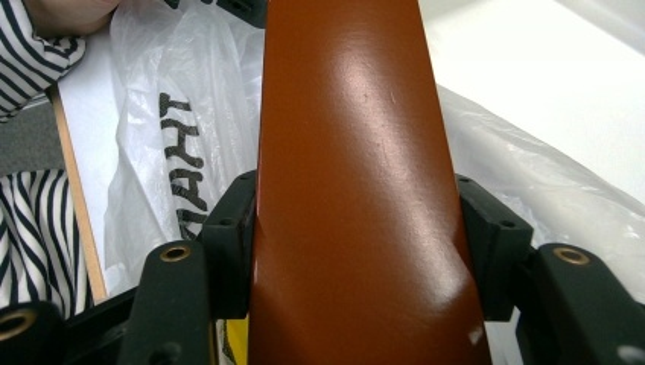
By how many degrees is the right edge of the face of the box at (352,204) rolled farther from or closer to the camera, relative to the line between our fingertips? 1° farther from the camera
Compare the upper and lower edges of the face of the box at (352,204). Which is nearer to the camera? the lower edge
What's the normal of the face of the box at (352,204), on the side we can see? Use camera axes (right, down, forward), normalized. x=0.02, y=-0.40, z=-0.92
